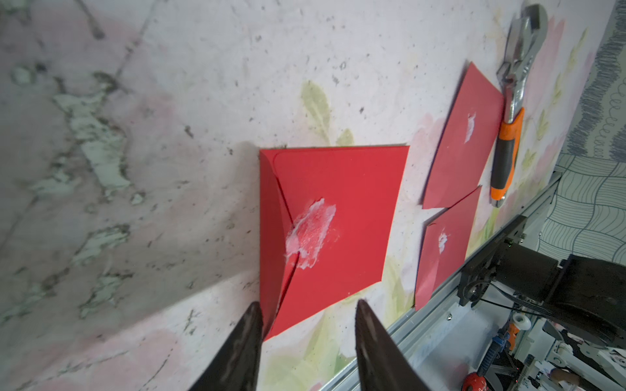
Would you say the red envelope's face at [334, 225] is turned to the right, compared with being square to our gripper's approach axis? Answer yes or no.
Yes.
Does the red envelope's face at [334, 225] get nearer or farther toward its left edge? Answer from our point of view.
Nearer.
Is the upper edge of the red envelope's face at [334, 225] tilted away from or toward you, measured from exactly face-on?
Toward.
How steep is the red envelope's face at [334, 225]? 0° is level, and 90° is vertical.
0°.
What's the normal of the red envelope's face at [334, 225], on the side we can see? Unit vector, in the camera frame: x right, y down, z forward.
x=0.54, y=0.33, z=-0.77
